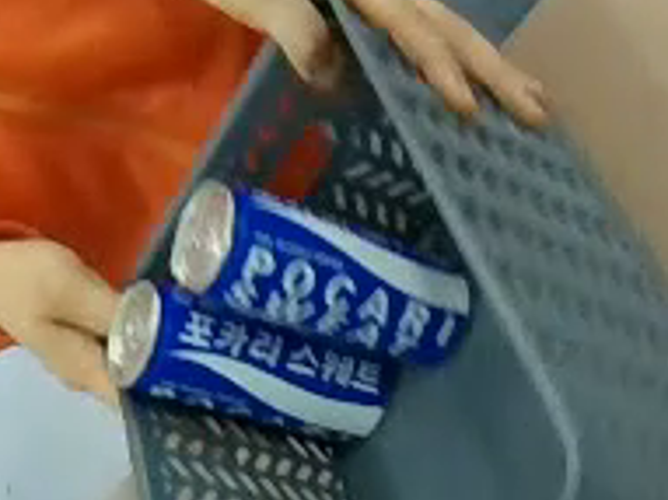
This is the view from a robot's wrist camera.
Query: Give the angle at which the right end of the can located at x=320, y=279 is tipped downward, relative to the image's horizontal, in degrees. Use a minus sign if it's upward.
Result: 19
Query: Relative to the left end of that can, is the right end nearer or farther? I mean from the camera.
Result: farther
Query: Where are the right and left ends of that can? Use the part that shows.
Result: x=465, y=331 and x=175, y=231
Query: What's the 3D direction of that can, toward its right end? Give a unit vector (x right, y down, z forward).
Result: x=0.82, y=0.29, z=0.50
